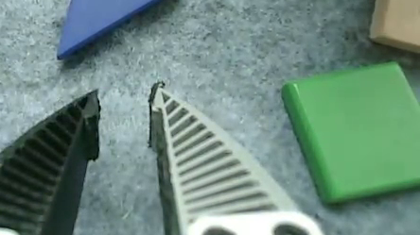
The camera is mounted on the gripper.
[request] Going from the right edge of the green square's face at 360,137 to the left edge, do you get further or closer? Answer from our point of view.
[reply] closer
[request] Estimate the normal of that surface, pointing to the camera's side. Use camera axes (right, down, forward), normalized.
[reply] x=0.11, y=0.00, z=-0.99
